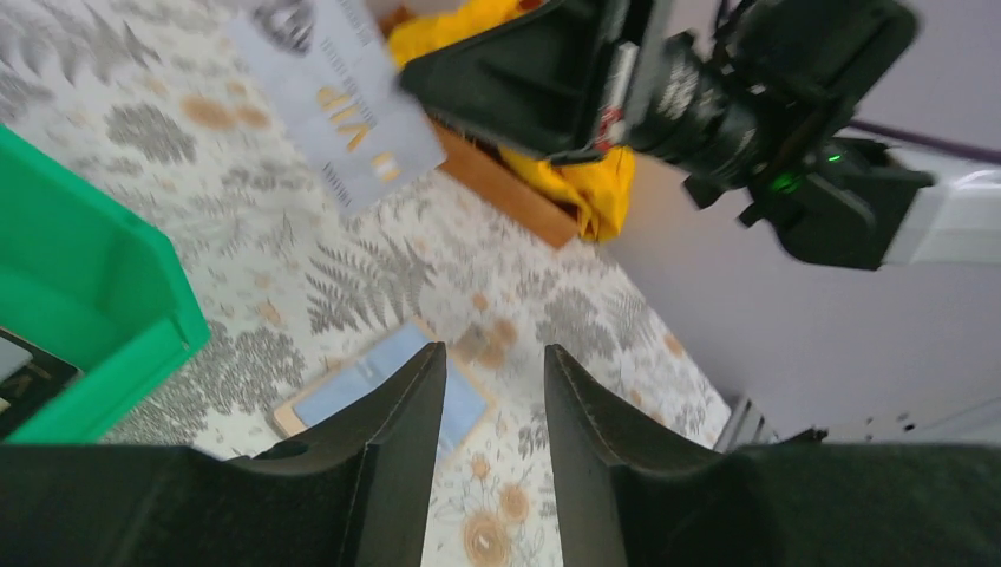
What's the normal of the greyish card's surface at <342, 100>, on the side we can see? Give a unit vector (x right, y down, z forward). (0.36, 0.15, -0.92)
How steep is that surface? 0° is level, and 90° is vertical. 51°
